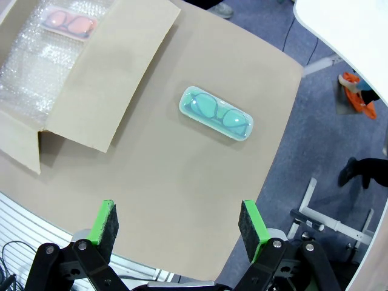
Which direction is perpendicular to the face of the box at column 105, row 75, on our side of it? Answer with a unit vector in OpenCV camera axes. x=0.58, y=0.23, z=-0.78
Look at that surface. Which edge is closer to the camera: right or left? left
